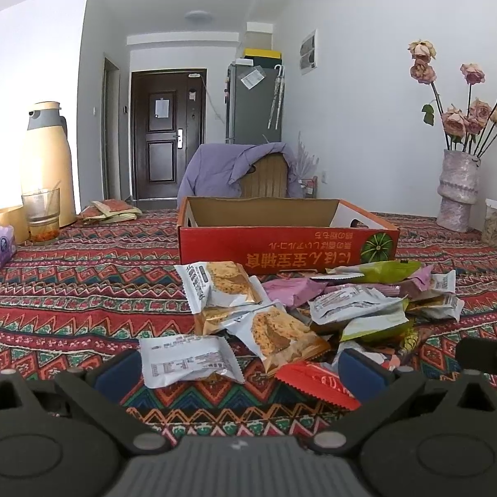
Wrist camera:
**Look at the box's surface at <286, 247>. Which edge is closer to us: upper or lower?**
upper

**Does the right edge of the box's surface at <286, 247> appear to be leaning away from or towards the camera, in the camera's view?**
away

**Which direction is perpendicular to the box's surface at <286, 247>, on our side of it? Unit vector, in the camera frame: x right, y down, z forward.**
(0.15, 0.37, -0.92)

